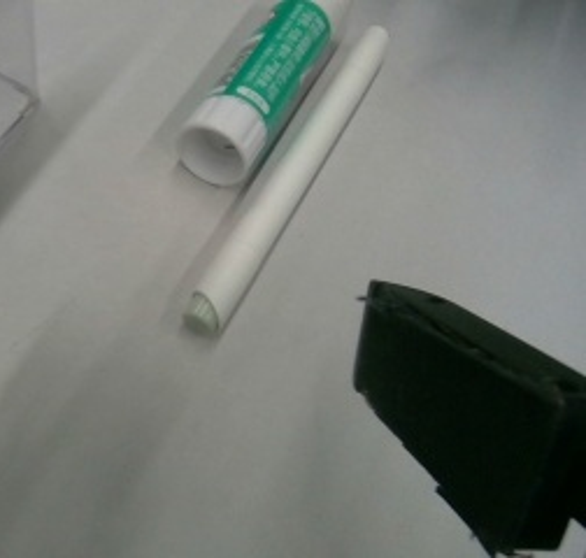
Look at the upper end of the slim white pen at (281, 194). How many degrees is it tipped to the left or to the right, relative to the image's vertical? 32° right
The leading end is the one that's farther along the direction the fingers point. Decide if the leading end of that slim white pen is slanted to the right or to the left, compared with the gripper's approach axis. right
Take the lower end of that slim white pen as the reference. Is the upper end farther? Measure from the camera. yep
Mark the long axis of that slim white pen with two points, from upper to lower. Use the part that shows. (385, 30) and (195, 329)
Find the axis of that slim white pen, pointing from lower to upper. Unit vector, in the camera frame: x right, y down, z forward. x=0.38, y=-0.72, z=0.58
